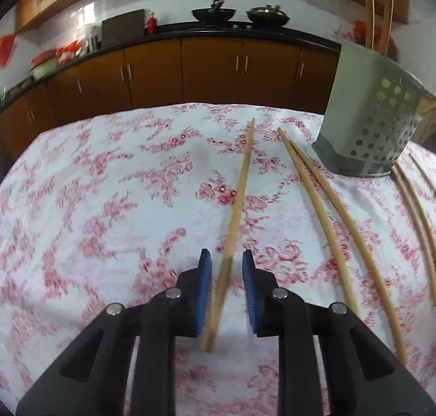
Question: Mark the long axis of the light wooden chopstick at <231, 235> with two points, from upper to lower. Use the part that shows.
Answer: <253, 118> and <207, 351>

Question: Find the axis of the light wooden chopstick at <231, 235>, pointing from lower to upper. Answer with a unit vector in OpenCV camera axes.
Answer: x=0.21, y=-0.77, z=0.61

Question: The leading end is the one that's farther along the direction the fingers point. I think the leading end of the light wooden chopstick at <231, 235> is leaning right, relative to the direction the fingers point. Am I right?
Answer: Yep

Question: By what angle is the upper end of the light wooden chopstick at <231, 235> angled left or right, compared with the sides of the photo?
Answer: 11 degrees right

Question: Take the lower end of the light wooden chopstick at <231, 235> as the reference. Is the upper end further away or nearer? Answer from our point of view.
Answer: Further away

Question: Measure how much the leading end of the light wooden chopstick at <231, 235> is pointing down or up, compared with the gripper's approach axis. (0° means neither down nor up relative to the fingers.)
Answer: 36 degrees up

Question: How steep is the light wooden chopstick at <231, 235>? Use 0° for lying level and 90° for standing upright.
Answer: 1 degree

